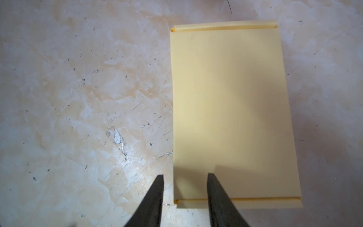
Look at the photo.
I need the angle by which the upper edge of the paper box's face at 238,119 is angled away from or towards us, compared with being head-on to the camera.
Away by 5 degrees
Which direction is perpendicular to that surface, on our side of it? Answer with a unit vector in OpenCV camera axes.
x=-0.03, y=-0.12, z=-0.99
